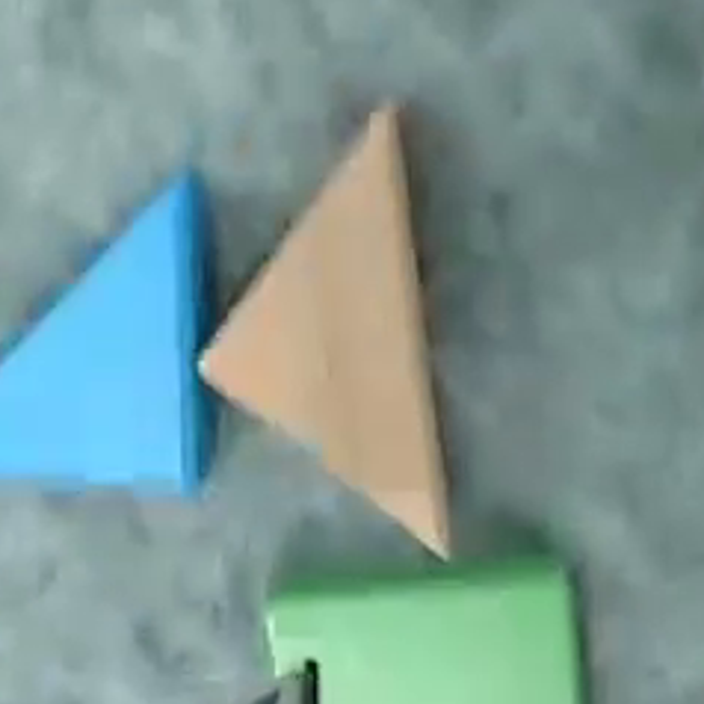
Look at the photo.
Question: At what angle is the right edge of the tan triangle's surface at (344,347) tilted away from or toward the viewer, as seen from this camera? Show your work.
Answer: Normal (right, down, forward): x=-0.12, y=0.11, z=-0.99
Result: toward the viewer by 7°

